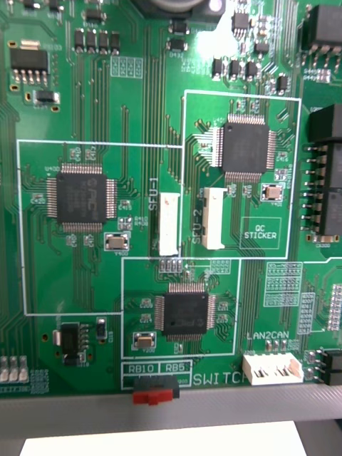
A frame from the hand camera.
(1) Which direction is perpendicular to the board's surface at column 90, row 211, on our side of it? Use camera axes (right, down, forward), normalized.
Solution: x=0.12, y=0.14, z=-0.98
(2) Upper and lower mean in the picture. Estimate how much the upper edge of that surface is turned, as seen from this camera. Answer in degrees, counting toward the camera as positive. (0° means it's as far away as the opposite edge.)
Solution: 5
